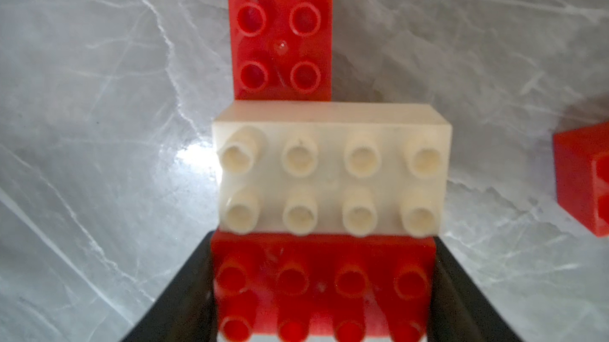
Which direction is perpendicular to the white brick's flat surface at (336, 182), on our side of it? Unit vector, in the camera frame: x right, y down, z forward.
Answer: [-0.08, 0.43, -0.90]
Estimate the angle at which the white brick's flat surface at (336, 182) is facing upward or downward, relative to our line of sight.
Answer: 27° downward
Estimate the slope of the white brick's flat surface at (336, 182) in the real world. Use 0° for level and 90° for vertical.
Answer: 4°
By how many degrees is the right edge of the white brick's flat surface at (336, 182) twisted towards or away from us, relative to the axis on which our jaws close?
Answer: 0°
